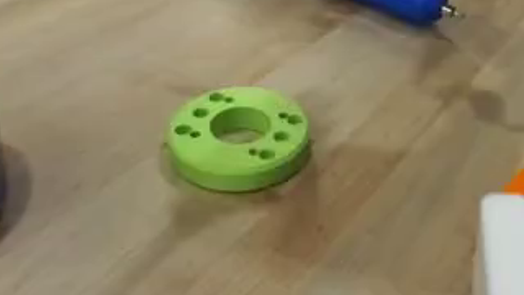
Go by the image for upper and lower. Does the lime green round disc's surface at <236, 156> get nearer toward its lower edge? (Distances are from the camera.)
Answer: Yes
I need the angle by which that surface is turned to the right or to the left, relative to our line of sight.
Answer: Left by 6°
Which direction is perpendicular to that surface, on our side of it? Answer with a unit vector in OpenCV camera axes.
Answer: (-0.04, -0.75, -0.66)
